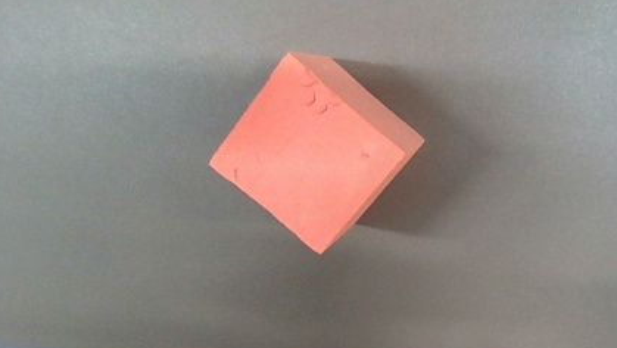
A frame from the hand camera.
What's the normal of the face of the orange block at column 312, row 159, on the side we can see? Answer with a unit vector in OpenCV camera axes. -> (-0.33, 0.16, -0.93)
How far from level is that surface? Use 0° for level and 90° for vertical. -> 0 deg
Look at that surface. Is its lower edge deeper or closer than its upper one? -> deeper
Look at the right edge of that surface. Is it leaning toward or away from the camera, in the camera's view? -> toward the camera
